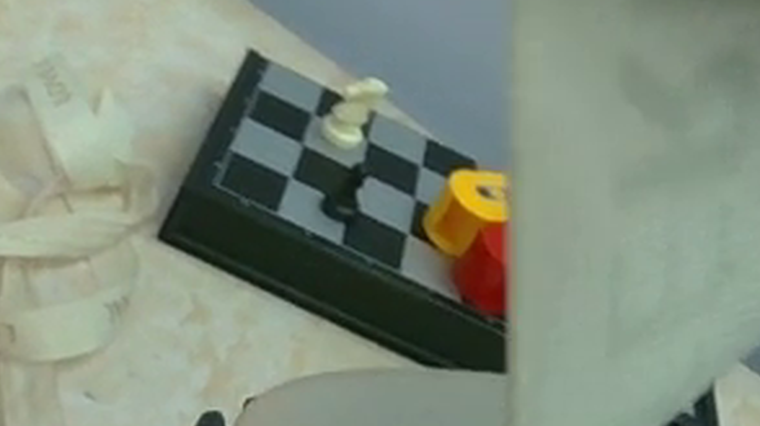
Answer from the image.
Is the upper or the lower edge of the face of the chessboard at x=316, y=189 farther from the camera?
upper
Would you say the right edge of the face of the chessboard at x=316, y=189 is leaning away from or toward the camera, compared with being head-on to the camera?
away
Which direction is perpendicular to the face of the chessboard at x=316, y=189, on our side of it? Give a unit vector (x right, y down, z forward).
x=0.44, y=-0.71, z=-0.55
